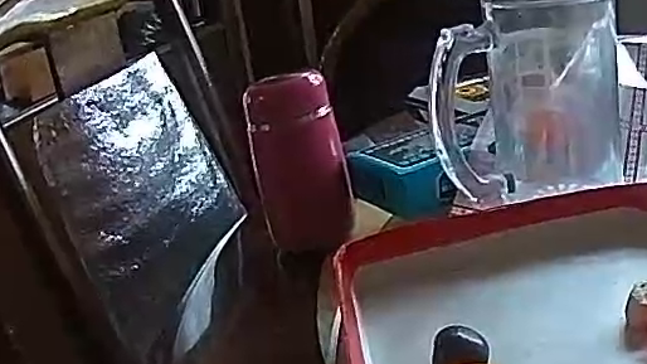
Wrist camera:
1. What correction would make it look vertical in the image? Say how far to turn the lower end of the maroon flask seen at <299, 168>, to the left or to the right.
turn it left by 12°
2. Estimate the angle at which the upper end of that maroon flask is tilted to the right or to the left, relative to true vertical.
0°
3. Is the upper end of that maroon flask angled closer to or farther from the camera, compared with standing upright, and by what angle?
farther by 7°
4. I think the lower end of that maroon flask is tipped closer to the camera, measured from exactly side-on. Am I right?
no
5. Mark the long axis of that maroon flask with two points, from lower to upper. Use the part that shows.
<320, 261> and <280, 75>
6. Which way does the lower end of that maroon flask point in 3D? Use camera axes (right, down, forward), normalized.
(0.22, 0.95, 0.21)
